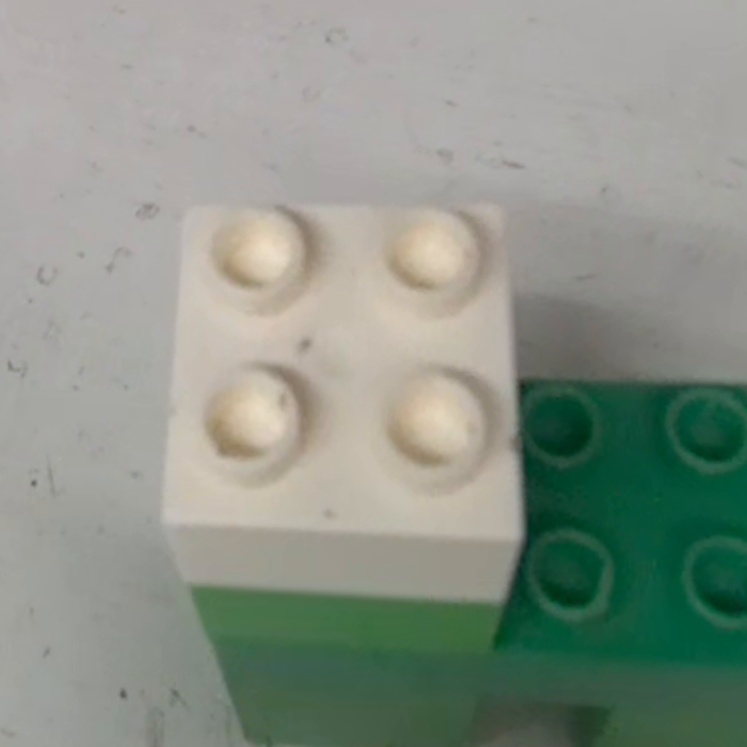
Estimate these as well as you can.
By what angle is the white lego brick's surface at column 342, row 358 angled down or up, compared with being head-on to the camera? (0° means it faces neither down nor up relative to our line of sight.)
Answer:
Up by 24°
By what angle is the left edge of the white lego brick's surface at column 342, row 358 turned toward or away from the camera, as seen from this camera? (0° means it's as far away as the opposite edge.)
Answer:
Away by 2°
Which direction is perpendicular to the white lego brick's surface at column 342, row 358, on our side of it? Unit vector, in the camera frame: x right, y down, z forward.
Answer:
x=-0.01, y=-0.39, z=-0.92
